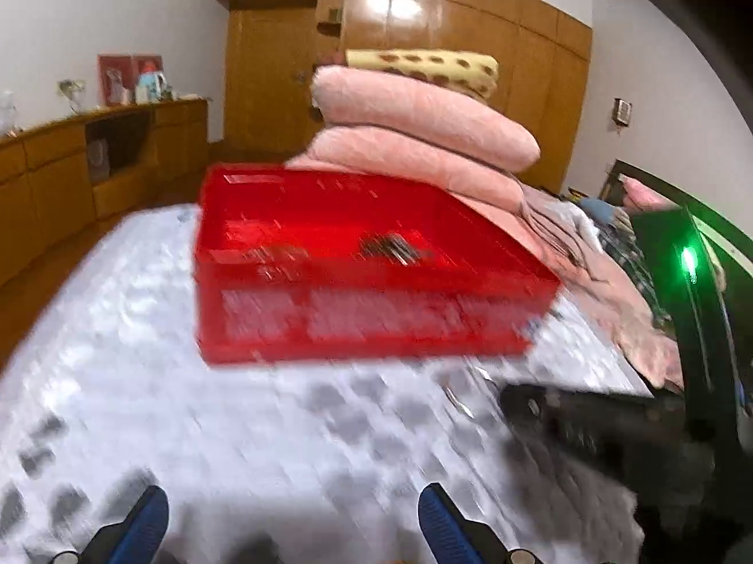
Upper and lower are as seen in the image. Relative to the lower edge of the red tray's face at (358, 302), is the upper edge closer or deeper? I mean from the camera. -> Closer.
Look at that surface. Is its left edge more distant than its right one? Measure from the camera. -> No.
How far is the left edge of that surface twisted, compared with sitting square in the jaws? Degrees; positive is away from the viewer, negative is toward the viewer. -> -8
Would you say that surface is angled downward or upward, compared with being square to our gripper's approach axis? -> Down.
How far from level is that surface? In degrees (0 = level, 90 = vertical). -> 89°.
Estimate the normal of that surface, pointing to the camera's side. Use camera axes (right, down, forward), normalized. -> [0.32, 0.50, -0.81]
